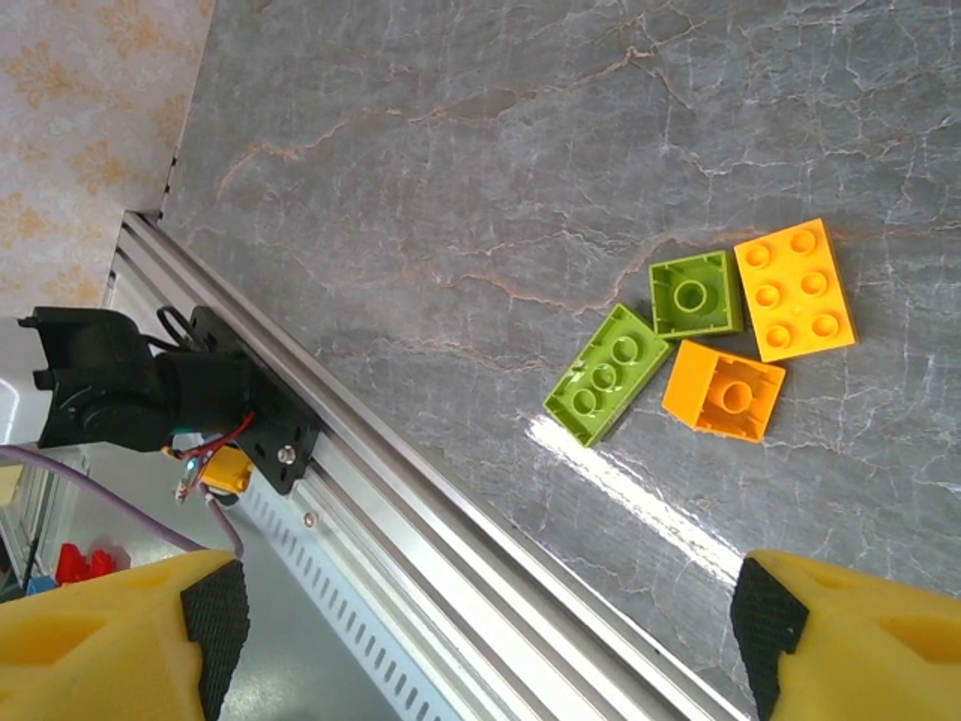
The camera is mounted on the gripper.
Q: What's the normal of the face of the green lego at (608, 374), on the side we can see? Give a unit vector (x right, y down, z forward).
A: (-0.64, -0.01, -0.77)
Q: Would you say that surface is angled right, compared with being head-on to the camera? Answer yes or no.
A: No
